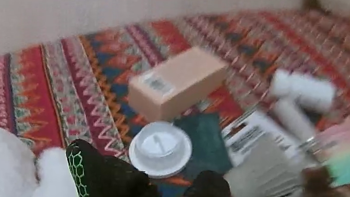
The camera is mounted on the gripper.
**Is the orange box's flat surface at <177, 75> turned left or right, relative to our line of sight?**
Right

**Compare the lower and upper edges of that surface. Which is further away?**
The upper edge

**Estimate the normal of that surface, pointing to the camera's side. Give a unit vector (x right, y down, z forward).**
x=0.13, y=-0.73, z=-0.68

